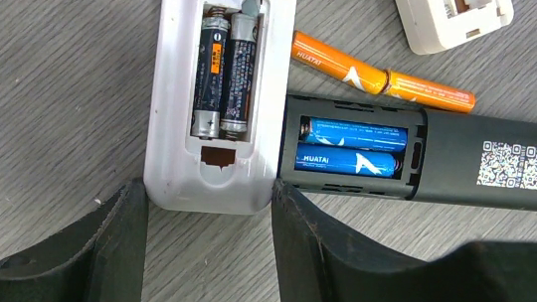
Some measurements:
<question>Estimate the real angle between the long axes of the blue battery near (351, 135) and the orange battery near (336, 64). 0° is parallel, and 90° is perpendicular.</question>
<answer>17°</answer>
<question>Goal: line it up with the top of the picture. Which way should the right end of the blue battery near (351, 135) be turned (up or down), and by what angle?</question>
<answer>turn it 6° up</answer>
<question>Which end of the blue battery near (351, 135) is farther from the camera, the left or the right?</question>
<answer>right</answer>
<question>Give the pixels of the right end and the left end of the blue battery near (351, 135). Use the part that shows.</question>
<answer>(406, 141) and (300, 130)</answer>
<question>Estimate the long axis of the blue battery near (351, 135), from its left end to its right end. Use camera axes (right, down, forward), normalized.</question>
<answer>(0.95, 0.09, 0.30)</answer>
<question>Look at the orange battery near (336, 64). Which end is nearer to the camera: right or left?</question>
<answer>left</answer>
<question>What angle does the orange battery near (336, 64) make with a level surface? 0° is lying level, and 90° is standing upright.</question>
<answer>1°</answer>
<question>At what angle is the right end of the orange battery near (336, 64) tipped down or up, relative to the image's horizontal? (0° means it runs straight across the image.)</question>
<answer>26° down</answer>
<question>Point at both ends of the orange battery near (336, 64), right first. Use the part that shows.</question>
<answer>(384, 88) and (290, 41)</answer>
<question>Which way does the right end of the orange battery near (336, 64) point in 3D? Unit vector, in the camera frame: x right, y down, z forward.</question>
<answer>(0.88, 0.38, 0.29)</answer>
